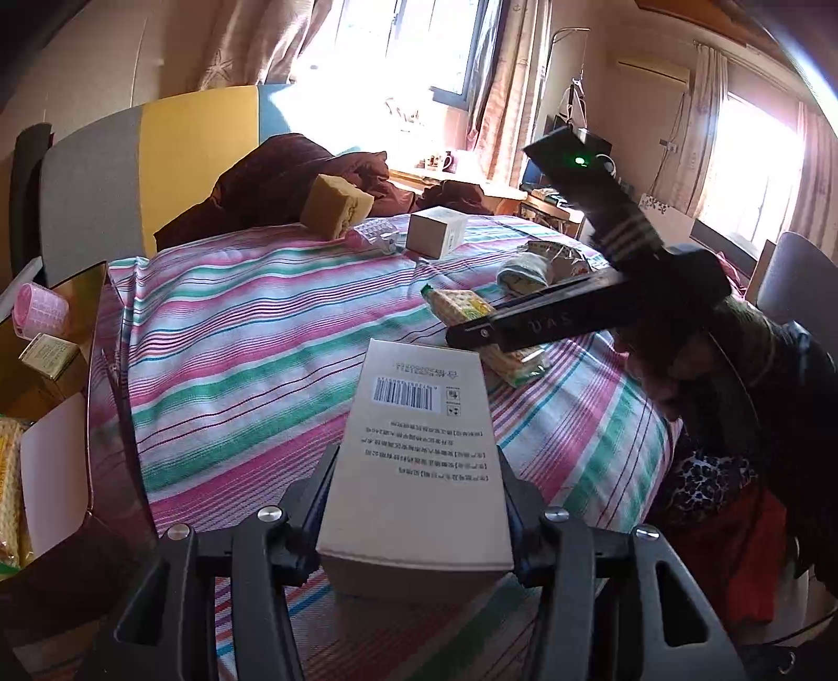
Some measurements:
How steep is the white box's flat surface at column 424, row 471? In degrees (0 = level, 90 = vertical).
7°.
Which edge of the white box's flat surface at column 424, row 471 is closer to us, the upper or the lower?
Lower.
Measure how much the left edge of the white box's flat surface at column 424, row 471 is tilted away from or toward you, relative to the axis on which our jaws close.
4° toward.
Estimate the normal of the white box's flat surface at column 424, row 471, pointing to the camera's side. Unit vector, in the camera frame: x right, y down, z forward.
[0.09, -0.84, -0.54]
